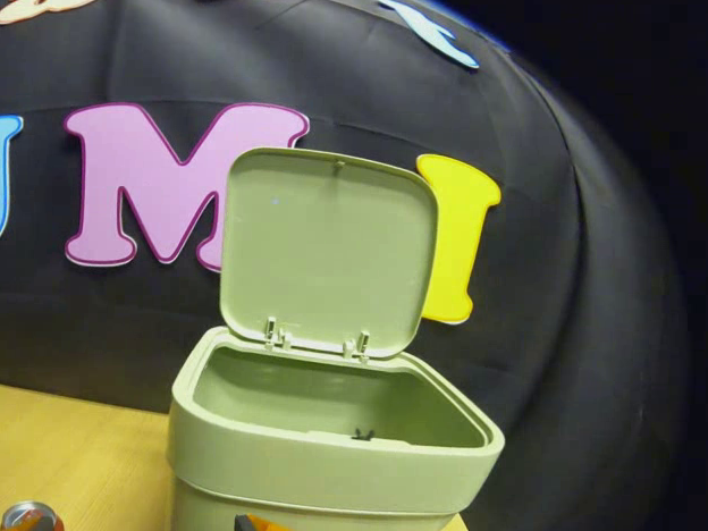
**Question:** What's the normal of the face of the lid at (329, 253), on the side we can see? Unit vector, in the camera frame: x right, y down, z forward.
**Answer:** x=0.21, y=0.12, z=-0.97

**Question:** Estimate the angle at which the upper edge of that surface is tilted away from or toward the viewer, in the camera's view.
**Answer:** 5° toward.

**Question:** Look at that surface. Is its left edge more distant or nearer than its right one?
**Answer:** Nearer.

